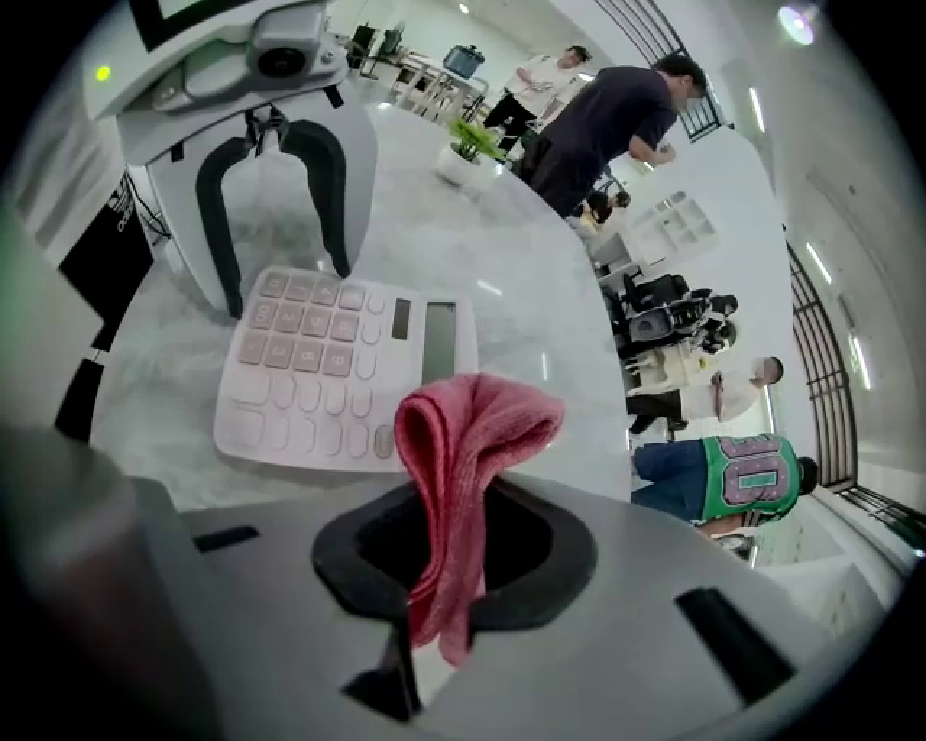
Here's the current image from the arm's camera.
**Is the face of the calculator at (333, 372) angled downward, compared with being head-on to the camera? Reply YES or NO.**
NO

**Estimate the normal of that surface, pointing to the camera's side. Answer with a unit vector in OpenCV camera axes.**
x=0.41, y=-0.25, z=-0.87

